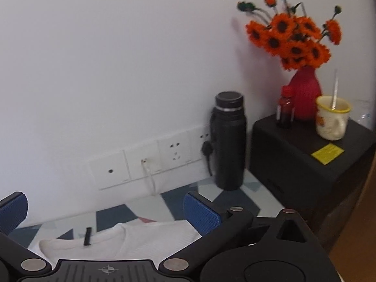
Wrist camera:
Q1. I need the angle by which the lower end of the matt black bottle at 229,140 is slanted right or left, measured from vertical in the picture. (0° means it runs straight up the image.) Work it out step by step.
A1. Ends: lower 227,190; upper 227,91
Result: 0°.

